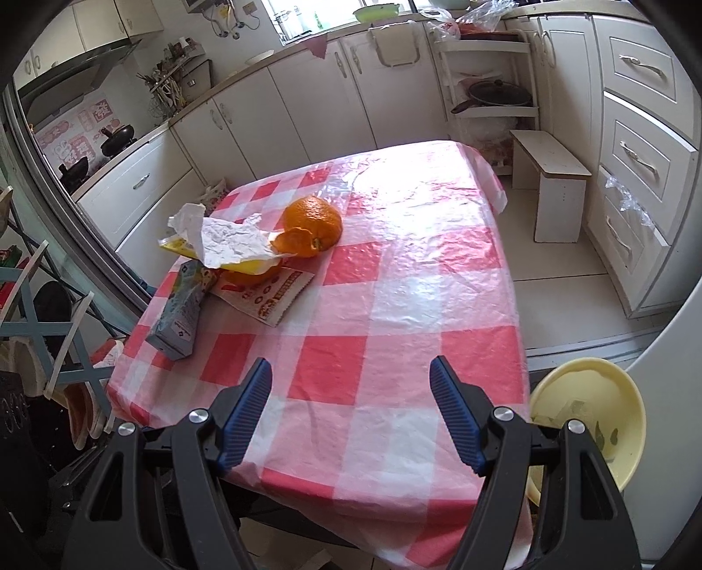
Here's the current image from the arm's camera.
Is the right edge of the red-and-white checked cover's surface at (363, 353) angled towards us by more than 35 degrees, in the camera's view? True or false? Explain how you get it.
Normal (right, down, forward): (-0.31, -0.66, -0.69)
Result: false
